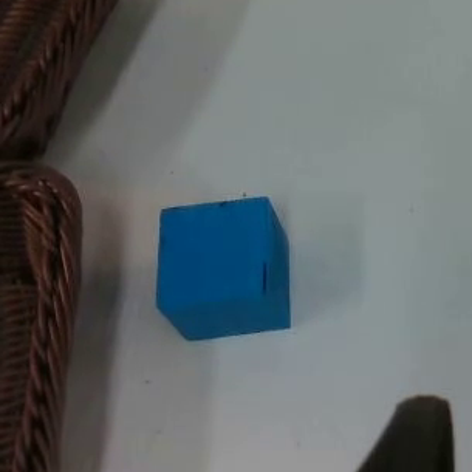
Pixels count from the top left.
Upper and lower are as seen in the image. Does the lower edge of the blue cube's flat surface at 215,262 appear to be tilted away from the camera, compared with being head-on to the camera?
No.
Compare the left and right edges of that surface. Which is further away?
The left edge.
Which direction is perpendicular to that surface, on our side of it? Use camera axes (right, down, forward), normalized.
[-0.24, -0.44, -0.87]
